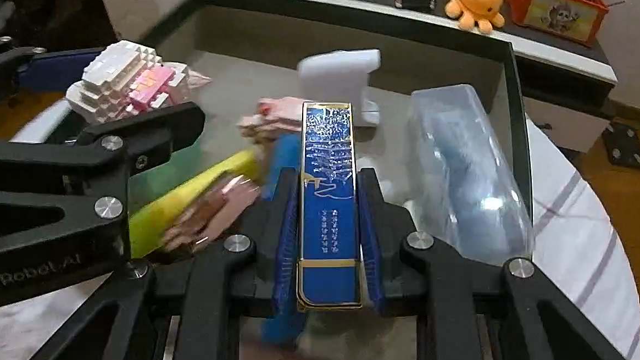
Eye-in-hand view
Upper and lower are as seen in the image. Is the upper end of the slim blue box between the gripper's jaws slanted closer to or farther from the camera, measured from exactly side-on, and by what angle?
23° farther
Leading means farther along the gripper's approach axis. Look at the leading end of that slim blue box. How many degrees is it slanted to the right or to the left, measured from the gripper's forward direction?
1° right
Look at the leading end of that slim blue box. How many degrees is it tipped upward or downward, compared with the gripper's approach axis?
35° up
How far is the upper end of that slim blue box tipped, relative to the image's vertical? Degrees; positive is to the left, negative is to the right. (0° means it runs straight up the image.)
0
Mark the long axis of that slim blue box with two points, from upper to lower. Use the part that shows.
329,102 and 329,309
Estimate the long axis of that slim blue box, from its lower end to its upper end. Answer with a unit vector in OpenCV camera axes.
x=0.02, y=-0.90, z=0.43
